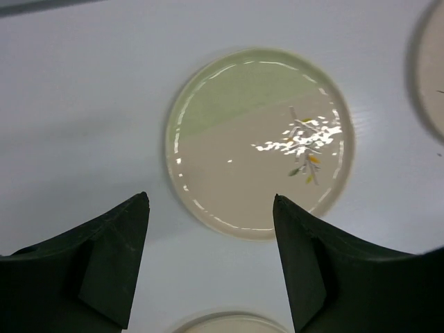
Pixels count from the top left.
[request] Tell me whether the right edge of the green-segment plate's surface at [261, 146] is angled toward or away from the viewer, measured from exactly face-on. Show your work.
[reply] Normal (right, down, forward): (0.10, 0.08, -0.99)
Result: Away.
